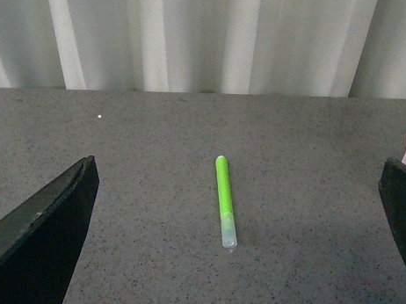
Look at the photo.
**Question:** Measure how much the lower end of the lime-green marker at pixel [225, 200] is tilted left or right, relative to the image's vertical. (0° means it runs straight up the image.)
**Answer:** 6° right

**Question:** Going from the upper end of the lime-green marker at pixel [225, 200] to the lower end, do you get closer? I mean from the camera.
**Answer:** yes

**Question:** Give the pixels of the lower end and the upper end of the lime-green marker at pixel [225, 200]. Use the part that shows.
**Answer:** [230, 247] and [220, 155]

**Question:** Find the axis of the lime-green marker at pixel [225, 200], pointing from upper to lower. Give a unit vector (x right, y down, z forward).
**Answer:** x=0.03, y=0.69, z=-0.72

